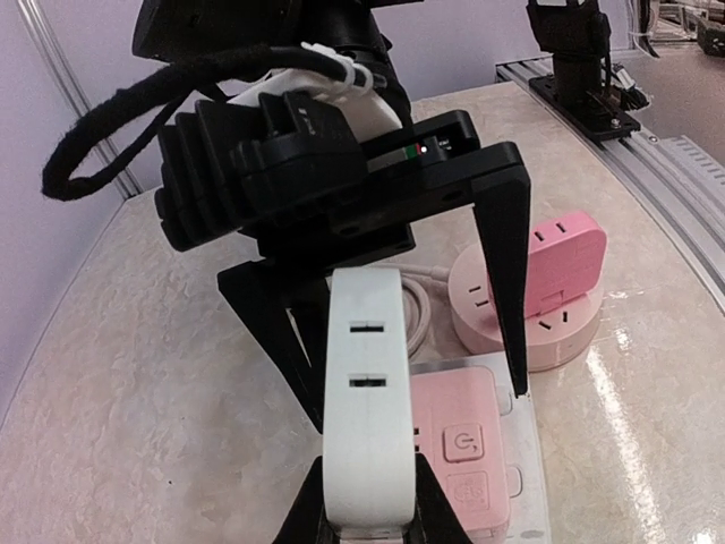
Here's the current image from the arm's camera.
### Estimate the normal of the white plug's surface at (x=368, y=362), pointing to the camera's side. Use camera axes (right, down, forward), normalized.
(-0.05, -0.70, -0.71)

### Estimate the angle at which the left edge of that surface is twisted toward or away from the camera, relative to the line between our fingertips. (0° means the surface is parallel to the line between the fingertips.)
1 degree away

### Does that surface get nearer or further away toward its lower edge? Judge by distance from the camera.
nearer

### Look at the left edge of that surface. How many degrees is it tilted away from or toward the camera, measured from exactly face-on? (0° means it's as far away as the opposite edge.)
2 degrees away

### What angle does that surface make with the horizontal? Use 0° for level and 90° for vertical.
14 degrees

